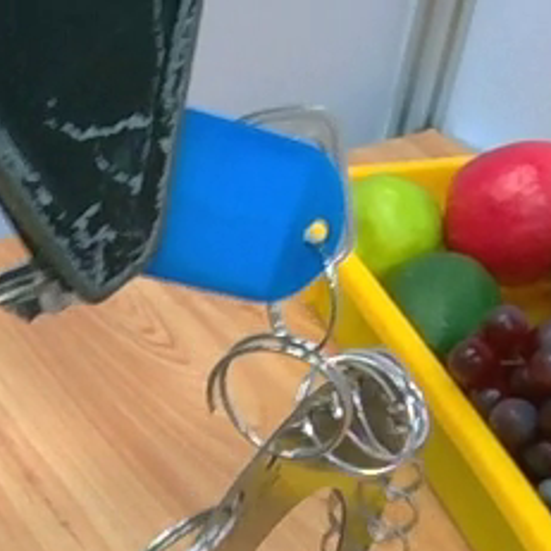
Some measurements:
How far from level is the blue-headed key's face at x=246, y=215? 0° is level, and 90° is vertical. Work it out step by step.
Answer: Normal (right, down, forward): [0.45, 0.21, -0.87]
Up: [0.12, -0.85, -0.51]
Result: 71°
